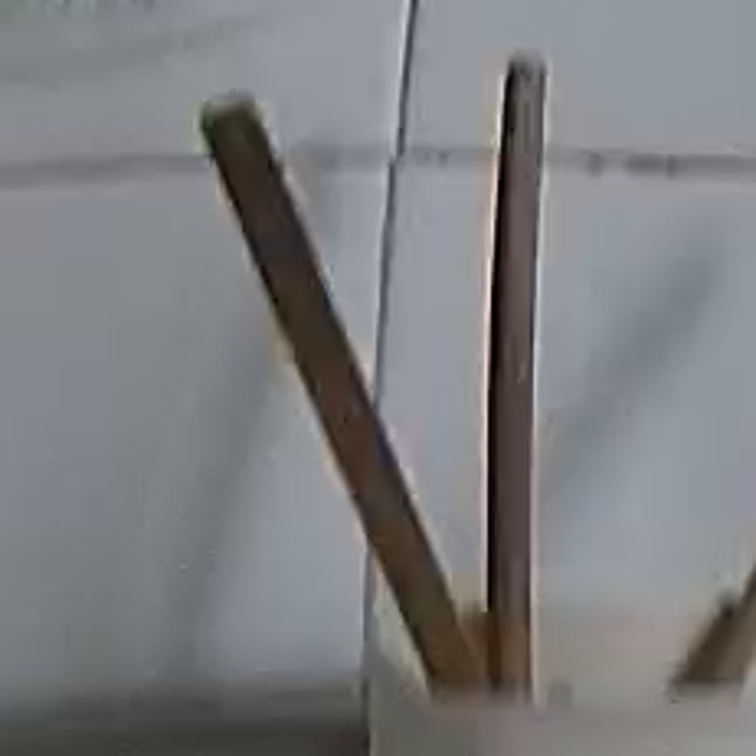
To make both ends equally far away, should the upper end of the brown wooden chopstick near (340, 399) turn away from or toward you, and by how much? Turn it away from me by 22 degrees.
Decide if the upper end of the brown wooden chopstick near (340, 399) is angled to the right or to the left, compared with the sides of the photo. Left.
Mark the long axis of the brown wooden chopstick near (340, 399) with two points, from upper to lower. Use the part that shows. (222, 102) and (465, 698)
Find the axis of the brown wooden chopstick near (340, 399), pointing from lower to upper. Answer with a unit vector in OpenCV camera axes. x=-0.36, y=-0.86, z=-0.37
